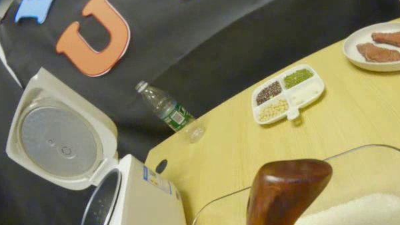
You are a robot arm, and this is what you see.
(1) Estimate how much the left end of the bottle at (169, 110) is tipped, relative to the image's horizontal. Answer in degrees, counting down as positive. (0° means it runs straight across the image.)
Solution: -40
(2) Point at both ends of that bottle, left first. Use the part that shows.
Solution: (138, 83) and (201, 136)
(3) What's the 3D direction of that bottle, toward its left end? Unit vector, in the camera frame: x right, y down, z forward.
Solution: x=-0.71, y=-0.68, z=-0.18
